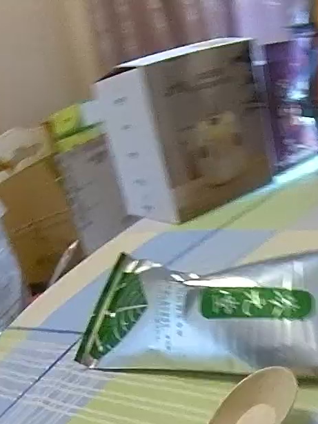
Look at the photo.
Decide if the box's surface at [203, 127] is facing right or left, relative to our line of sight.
Right.
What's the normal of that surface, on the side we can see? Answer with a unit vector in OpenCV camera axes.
(0.44, 0.11, -0.89)
